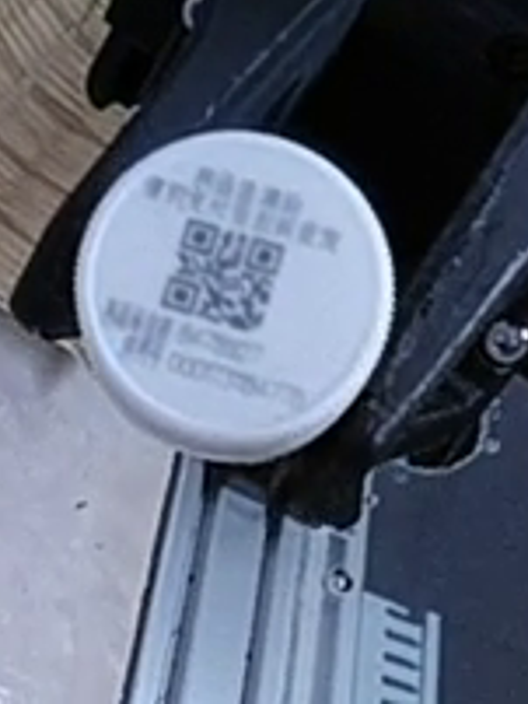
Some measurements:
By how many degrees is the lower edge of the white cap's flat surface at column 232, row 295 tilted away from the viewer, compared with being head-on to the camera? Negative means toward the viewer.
-6
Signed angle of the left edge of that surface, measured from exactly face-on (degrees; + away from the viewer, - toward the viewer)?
3
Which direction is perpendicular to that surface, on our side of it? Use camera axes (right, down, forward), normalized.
[-0.03, -0.06, -1.00]
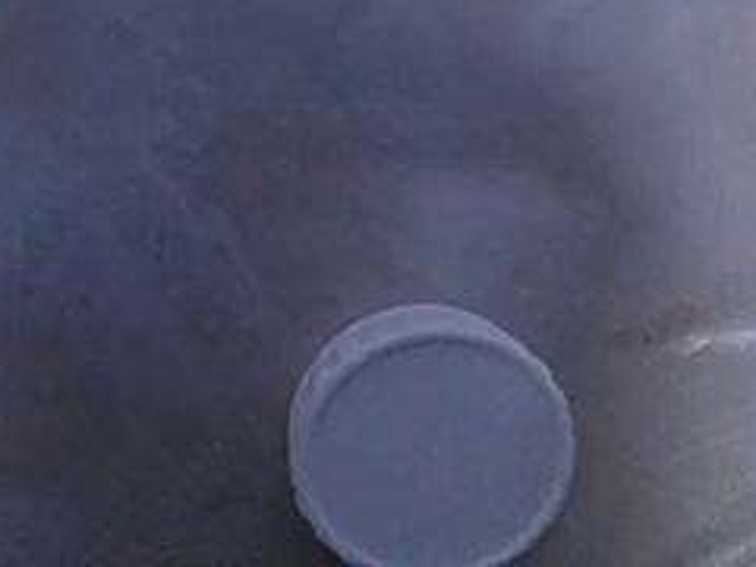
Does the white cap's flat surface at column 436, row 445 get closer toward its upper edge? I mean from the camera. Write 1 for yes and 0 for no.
1
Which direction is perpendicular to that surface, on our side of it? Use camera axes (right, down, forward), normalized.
[0.12, 0.10, -0.99]
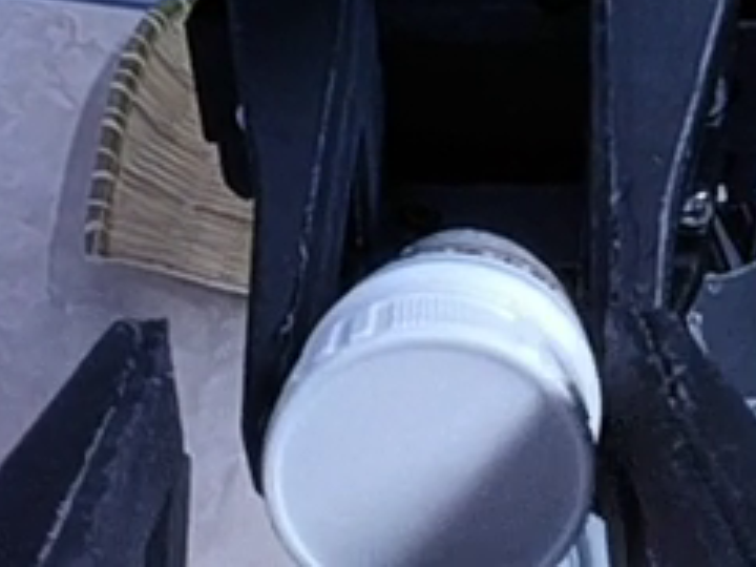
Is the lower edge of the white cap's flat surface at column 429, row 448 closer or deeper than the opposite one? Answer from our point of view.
Deeper
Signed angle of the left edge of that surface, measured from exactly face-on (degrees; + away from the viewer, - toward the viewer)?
2
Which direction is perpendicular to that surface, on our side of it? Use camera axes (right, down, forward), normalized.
[-0.08, 0.31, -0.95]
